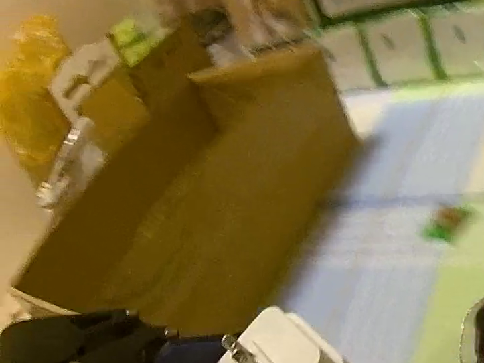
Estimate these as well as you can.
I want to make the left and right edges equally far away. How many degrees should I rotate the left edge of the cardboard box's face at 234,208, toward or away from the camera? Turn it away from the camera by 44°.
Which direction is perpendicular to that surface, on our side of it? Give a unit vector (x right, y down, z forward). (0.70, -0.02, -0.71)
